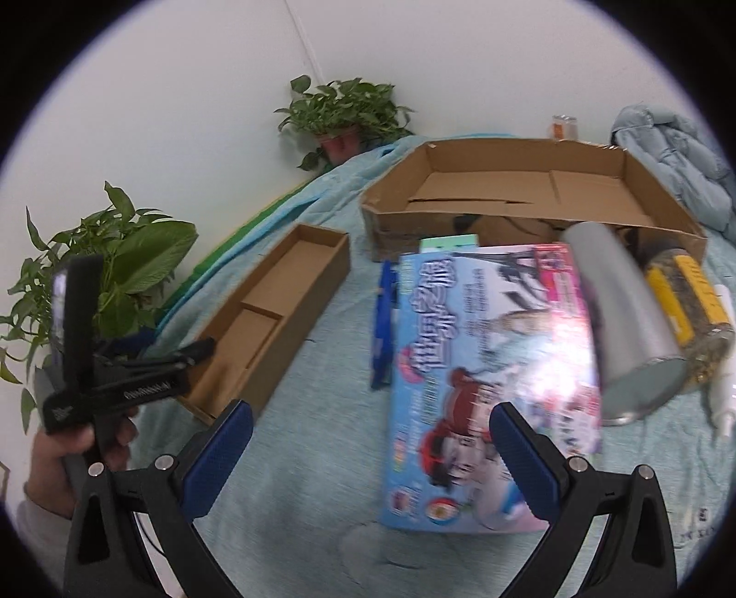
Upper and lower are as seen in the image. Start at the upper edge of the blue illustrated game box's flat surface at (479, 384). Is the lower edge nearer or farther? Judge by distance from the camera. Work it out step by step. Normal (right, down, forward): x=-0.37, y=-0.47, z=-0.80
Result: Nearer
